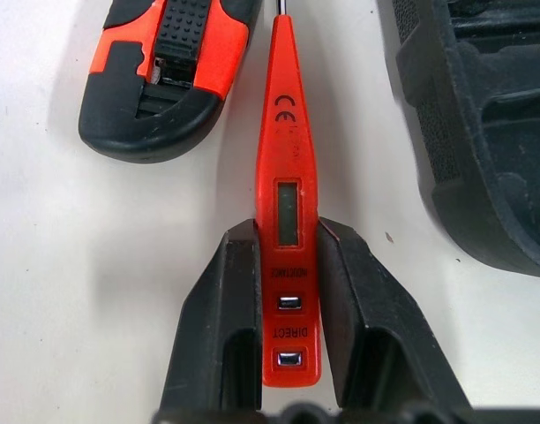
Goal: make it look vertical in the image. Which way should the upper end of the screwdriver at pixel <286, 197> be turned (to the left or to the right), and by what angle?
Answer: turn it 1 degree to the right
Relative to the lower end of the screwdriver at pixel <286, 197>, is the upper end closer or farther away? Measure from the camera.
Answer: farther away
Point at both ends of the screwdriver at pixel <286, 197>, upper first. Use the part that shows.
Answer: <281, 0> and <291, 387>
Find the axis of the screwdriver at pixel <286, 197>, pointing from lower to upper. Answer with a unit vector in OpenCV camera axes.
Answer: [-0.02, -0.99, 0.15]
